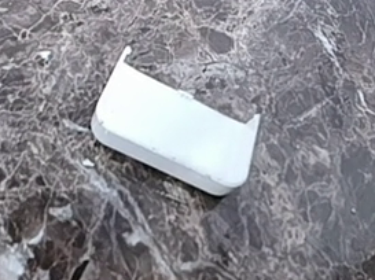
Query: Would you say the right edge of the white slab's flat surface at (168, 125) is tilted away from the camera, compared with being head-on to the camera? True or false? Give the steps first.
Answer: Normal (right, down, forward): [0.51, -0.61, -0.60]
Result: true
